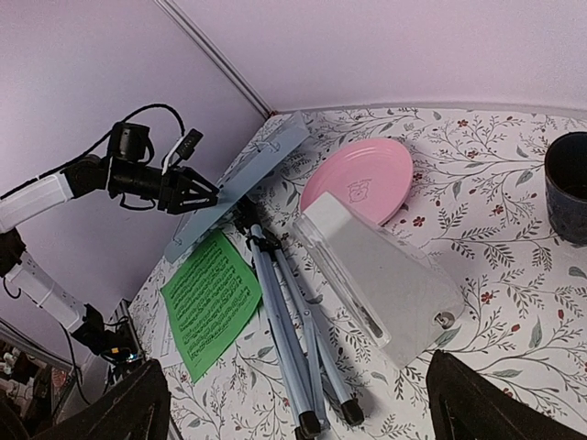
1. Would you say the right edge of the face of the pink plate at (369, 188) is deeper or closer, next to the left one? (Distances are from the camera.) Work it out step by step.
Normal (right, down, forward): x=-0.60, y=-0.53, z=-0.60
Result: Closer.
